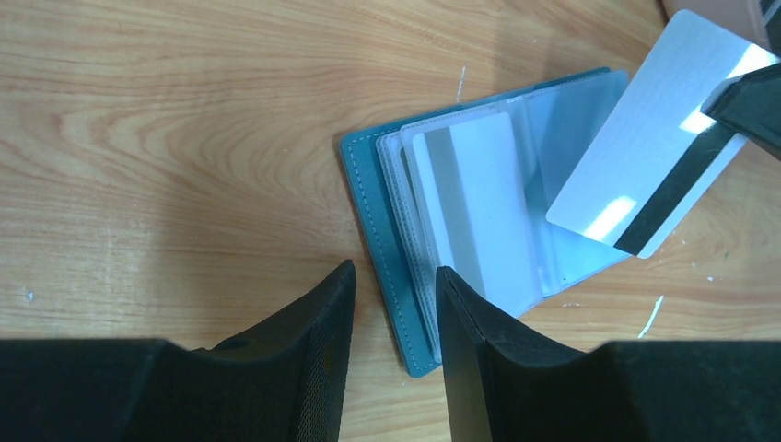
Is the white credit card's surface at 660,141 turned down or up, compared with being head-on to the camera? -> Down
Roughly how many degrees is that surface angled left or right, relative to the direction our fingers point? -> 5° left
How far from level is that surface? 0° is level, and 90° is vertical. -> 39°
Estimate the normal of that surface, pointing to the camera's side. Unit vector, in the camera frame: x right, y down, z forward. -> (-0.11, 0.44, -0.89)
